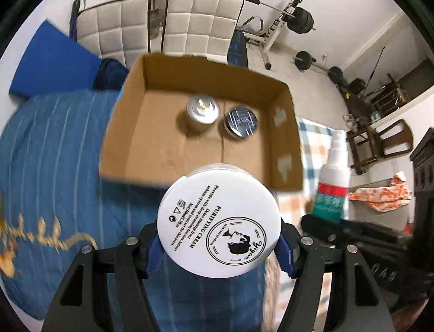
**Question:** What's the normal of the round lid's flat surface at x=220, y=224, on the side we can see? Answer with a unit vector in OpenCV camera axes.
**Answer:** x=0.02, y=0.00, z=-1.00

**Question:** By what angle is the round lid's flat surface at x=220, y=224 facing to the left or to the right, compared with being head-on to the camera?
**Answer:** right by 2 degrees

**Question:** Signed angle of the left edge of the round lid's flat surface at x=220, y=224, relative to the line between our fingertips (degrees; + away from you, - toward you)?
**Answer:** 0

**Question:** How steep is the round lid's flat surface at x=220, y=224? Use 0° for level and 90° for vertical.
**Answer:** 20 degrees

